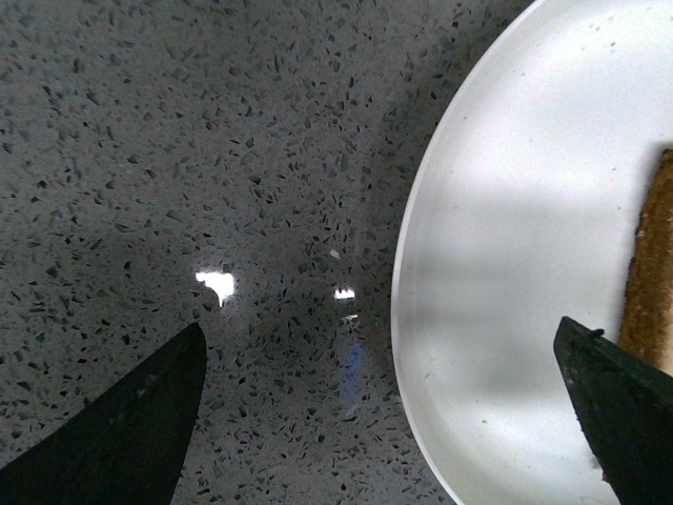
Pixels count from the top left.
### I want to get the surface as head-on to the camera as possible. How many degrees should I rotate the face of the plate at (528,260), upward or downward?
turn it 10° up

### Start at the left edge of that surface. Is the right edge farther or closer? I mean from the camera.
farther

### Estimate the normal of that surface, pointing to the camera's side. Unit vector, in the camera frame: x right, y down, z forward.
(0.16, 0.12, -0.98)

